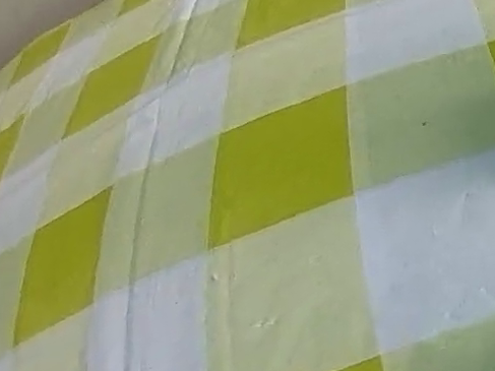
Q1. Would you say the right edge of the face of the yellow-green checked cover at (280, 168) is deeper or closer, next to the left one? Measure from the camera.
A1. Closer

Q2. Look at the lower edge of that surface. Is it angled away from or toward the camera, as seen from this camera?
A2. Toward

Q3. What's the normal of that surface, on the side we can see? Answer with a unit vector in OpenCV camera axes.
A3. [-0.45, -0.65, -0.61]

